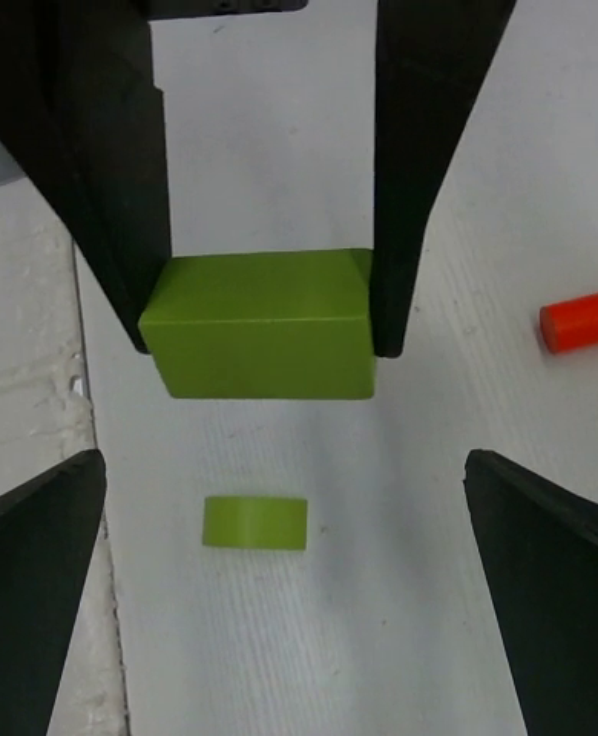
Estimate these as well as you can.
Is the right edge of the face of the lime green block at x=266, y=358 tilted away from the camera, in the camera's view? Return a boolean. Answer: False
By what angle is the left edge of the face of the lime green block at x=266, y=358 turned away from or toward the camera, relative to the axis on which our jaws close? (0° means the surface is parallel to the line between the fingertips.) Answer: 6° away from the camera
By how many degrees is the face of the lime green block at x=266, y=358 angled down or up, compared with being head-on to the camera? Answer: 43° down
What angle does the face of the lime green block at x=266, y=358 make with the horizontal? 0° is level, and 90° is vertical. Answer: 59°
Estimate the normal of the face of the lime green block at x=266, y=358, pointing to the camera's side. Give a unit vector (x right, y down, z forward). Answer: [-0.09, 0.69, -0.72]
